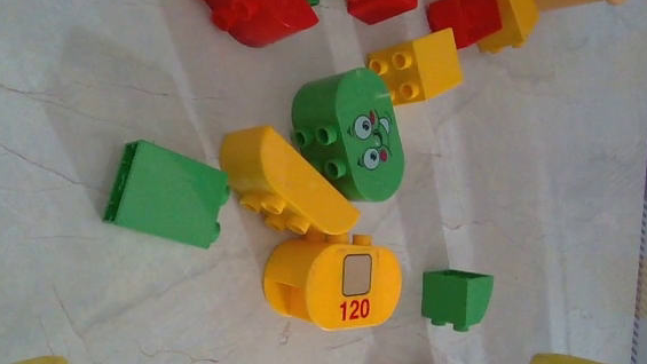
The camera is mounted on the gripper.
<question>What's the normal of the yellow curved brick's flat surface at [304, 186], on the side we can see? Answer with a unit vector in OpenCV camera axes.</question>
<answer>x=0.66, y=-0.01, z=-0.75</answer>
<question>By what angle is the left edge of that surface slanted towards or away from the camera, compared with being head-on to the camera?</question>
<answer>towards the camera by 39 degrees</answer>
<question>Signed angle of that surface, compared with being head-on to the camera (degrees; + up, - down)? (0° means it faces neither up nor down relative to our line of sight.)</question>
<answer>0</answer>
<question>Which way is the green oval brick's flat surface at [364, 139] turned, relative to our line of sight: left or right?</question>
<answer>right</answer>
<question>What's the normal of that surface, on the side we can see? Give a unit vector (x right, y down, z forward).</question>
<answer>x=0.66, y=-0.01, z=-0.75</answer>
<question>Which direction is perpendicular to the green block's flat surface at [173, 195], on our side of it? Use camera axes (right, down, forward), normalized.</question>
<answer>x=0.67, y=-0.01, z=-0.74</answer>
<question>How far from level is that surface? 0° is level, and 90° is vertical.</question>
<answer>0 degrees</answer>
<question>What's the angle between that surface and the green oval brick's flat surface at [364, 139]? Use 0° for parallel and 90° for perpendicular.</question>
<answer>1 degree</answer>
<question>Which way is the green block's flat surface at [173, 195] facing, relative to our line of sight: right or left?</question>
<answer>right</answer>
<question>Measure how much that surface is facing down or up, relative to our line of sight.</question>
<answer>0 degrees</answer>
